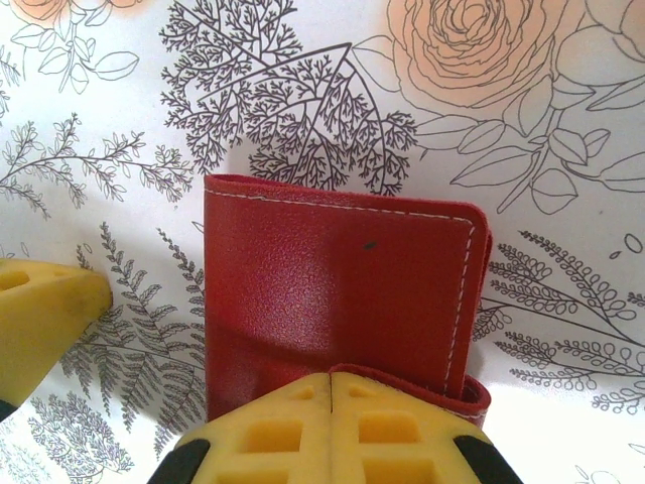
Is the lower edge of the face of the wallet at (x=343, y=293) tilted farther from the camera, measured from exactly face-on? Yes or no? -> yes
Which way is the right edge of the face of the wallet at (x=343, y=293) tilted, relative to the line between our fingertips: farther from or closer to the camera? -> closer
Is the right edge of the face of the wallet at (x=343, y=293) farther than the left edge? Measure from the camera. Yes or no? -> no
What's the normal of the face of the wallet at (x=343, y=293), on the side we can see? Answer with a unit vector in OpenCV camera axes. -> (-0.37, 0.23, -0.90)
